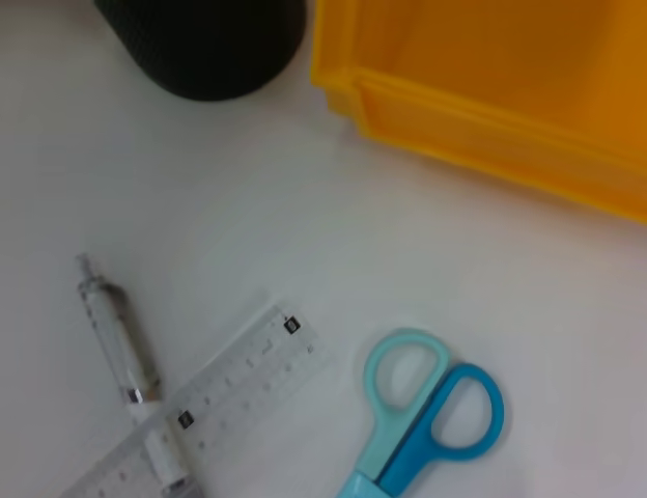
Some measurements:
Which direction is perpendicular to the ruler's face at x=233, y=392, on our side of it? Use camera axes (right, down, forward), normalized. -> (-0.21, -0.20, -0.96)
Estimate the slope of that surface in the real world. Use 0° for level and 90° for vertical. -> 7°.
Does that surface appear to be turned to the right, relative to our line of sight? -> No.
